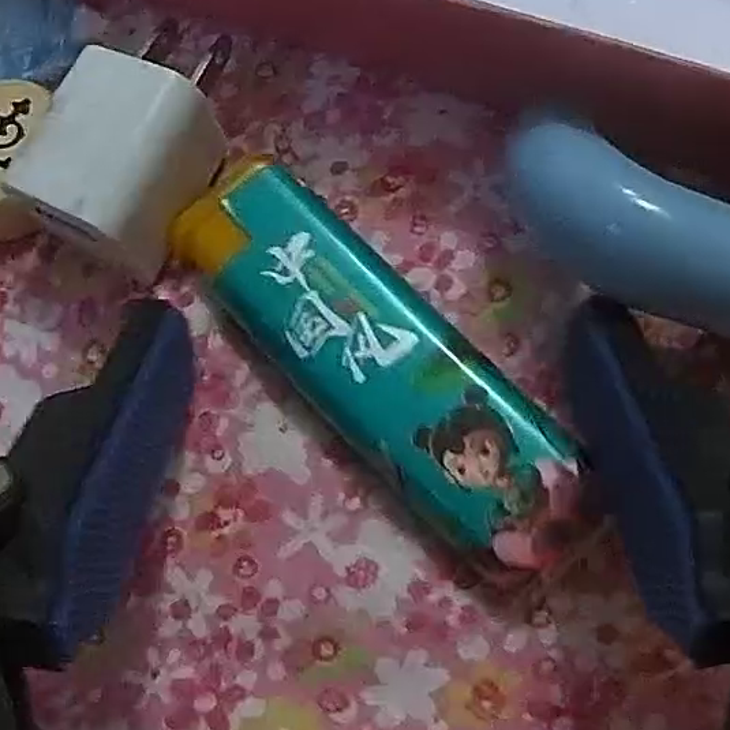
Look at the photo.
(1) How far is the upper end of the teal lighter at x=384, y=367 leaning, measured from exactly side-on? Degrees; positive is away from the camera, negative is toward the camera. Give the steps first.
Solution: Ends: upper x=215, y=174; lower x=560, y=551
Axis, lower to upper (right, down, forward): x=-0.64, y=-0.72, z=0.27
Result: 16
